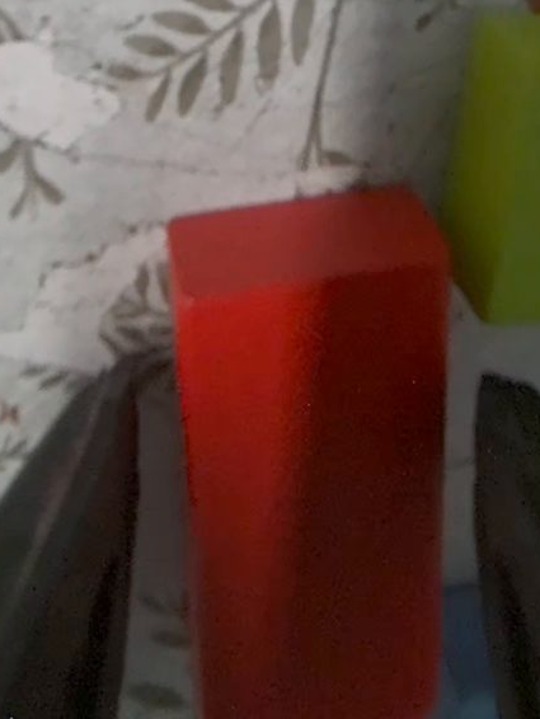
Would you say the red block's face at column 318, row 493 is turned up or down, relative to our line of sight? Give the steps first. Normal (right, down, forward): [0.20, 0.58, -0.79]
Result: Down
